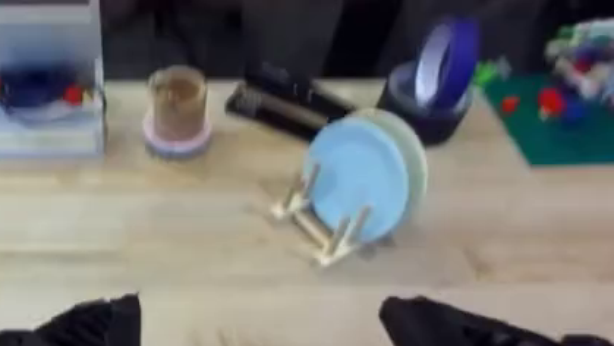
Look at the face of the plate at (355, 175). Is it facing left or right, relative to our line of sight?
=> left
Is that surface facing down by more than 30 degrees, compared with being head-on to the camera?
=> nope
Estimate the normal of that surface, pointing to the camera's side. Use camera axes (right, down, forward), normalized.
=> (-0.65, 0.25, -0.72)
